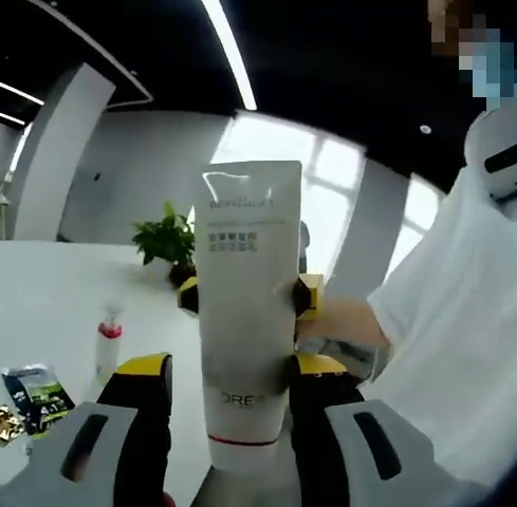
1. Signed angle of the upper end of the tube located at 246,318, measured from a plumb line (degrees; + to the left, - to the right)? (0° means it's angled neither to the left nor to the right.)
22
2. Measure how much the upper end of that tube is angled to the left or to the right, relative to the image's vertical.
0 degrees
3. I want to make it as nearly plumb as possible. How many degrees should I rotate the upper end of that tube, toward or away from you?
0 degrees
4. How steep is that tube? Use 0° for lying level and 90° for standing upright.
68 degrees
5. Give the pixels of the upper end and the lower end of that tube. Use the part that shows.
243,160 and 241,472
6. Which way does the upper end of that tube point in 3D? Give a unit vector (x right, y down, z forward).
[-0.01, -1.00, 0.01]
